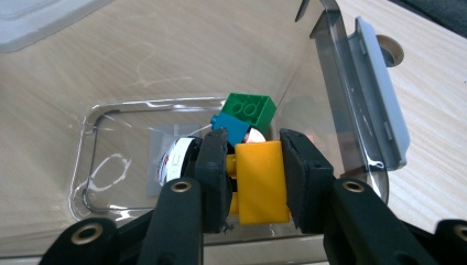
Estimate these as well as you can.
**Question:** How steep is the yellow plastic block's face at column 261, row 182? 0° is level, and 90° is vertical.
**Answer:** 9 deg

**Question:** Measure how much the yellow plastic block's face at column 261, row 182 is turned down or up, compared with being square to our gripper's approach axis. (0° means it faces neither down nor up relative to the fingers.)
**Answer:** 31 deg up

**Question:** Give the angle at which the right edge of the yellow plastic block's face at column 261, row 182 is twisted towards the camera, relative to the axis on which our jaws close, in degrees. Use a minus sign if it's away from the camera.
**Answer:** 2

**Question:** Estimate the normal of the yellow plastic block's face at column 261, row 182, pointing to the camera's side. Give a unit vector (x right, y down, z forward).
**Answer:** [-0.02, -0.23, -0.97]

